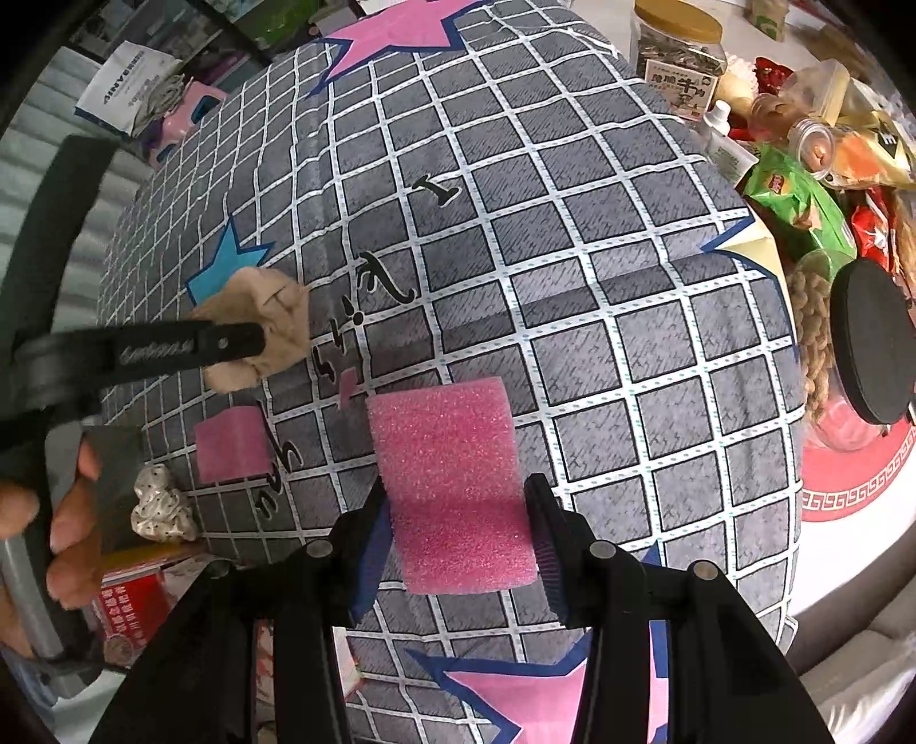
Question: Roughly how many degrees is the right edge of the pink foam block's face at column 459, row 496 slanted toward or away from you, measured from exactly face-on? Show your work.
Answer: Normal (right, down, forward): (-0.12, -0.06, -0.99)
Result: toward me by 7 degrees

